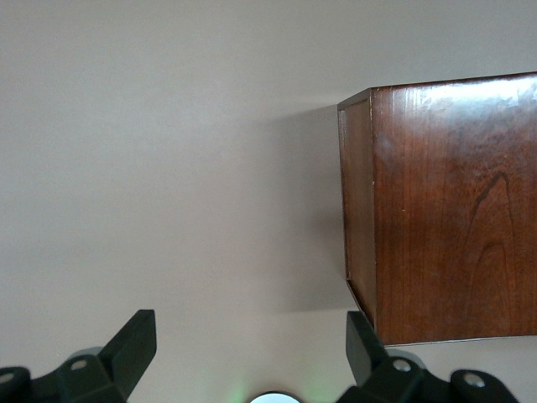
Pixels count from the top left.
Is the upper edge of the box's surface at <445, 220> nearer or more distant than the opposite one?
nearer
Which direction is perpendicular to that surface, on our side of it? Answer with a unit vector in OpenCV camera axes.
x=-0.03, y=0.19, z=-0.98
